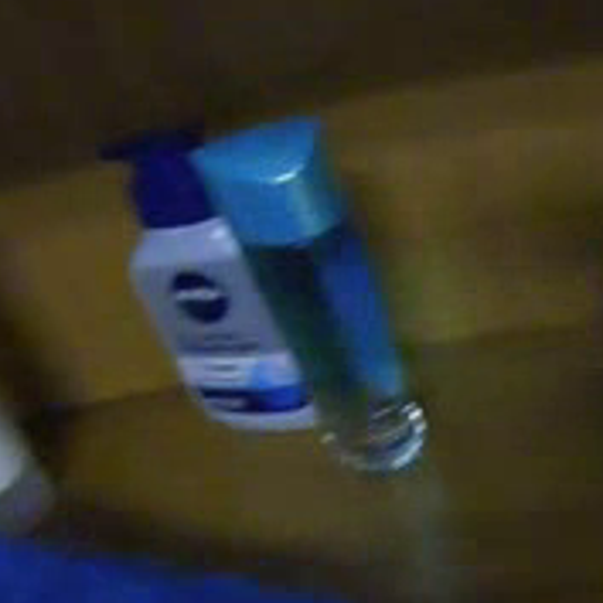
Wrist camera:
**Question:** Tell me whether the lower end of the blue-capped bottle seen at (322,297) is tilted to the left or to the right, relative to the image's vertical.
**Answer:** right

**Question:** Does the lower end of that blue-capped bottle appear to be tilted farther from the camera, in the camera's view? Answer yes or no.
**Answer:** yes

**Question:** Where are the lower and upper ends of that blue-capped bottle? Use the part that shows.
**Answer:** (397,468) and (247,128)

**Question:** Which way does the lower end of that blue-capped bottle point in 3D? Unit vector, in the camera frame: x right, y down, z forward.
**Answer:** x=0.31, y=0.77, z=0.56

